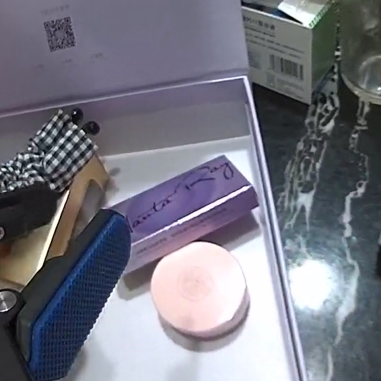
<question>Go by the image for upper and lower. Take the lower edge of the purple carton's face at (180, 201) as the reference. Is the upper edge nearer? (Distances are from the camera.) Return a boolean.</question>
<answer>false</answer>
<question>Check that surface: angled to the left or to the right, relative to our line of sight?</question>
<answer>left</answer>
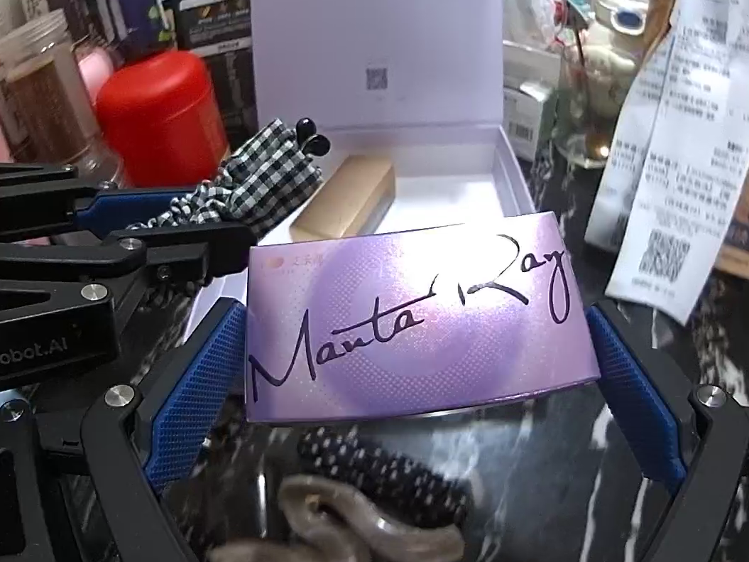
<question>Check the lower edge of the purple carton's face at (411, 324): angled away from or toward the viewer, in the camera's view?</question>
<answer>toward</answer>
